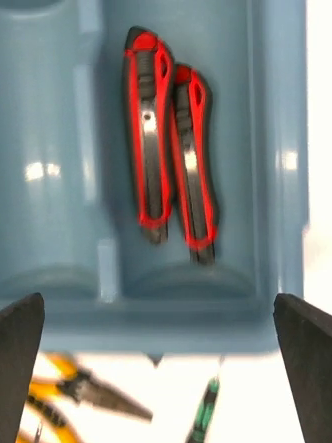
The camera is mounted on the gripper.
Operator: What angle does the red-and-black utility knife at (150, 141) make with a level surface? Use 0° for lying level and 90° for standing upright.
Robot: 3°
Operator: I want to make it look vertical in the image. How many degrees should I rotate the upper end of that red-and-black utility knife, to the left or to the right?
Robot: turn it 3° to the right
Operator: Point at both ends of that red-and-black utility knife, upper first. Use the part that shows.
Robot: (144, 26) and (155, 243)
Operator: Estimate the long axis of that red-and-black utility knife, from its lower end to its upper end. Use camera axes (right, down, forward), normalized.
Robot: x=-0.05, y=-0.99, z=-0.15
